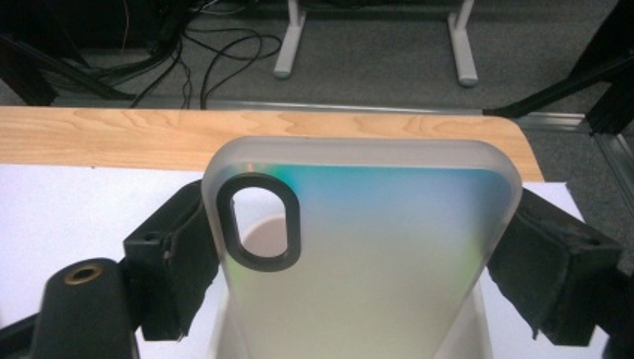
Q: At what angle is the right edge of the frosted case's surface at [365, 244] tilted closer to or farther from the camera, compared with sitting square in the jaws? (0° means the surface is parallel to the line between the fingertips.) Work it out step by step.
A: Normal (right, down, forward): x=-0.02, y=0.54, z=-0.84
Line between the fingertips: x=1.00, y=0.01, z=0.01
Result: Closer by 1 degree
